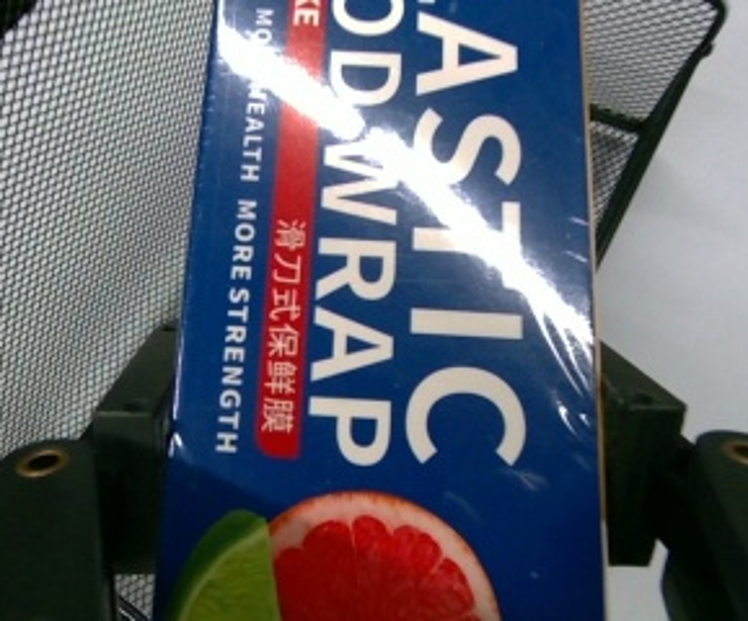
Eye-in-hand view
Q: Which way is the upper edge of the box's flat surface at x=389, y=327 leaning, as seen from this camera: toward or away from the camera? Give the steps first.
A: Normal (right, down, forward): [0.12, -0.19, -0.97]
Result: Away.
